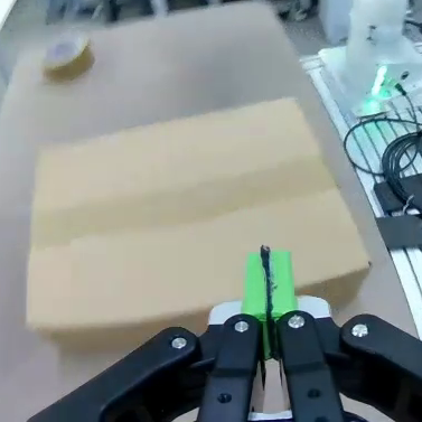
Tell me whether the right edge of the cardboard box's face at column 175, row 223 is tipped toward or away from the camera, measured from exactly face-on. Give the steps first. Normal (right, down, forward): (-0.11, -0.52, -0.85)
Result: Toward.
